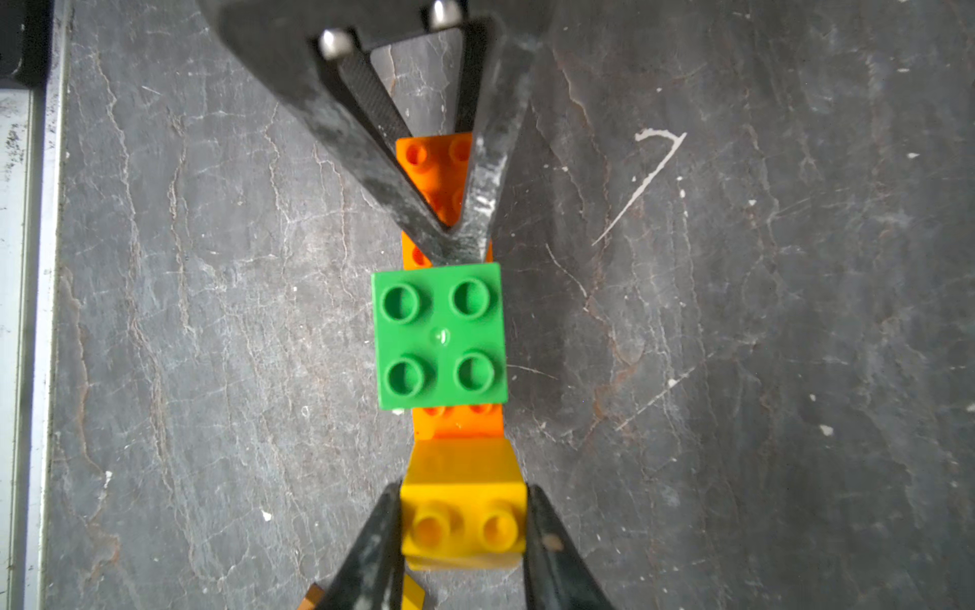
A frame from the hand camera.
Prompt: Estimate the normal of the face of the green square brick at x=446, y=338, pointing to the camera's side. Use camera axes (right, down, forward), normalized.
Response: (0.07, 0.00, -1.00)

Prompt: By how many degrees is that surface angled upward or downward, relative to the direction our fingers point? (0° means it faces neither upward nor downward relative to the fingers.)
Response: 26° up

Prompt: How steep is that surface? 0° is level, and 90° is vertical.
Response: 3°

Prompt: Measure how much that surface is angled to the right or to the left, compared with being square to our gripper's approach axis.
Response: 2° right

